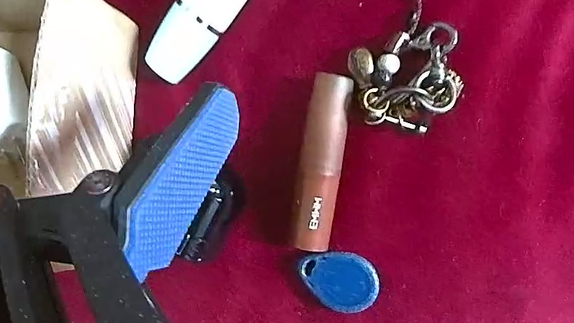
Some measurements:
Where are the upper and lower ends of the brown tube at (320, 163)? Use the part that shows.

(333, 74) and (309, 251)

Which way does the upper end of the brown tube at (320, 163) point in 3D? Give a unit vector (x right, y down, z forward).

x=0.17, y=-0.99, z=-0.04

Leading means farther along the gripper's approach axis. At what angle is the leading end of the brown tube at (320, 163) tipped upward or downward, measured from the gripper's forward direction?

48° up

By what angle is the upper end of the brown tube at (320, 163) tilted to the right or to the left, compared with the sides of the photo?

8° right

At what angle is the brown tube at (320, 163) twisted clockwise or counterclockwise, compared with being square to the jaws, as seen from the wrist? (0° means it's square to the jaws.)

8° CW

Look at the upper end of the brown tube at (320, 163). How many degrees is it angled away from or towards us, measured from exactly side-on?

2° towards

